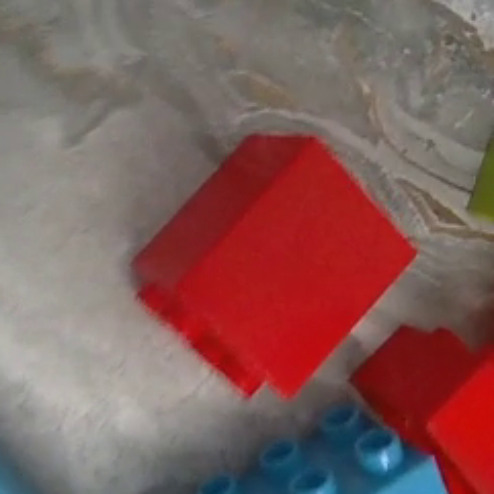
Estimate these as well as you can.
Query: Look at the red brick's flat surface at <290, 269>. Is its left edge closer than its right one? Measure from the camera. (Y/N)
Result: Y
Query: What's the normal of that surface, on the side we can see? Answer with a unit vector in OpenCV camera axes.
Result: (0.35, 0.14, -0.93)
